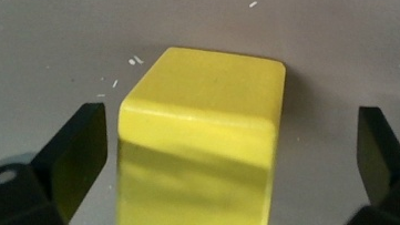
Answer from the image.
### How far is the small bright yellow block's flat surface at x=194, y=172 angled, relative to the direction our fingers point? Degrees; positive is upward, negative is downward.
-1

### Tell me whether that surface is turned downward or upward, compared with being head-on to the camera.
down

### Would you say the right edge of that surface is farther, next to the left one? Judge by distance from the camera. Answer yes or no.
no

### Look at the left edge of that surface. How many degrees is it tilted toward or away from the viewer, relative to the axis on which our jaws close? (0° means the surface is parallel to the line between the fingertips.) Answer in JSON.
{"direction": "away", "degrees": 4}

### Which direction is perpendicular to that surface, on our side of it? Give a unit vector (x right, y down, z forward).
(-0.20, 0.46, -0.86)

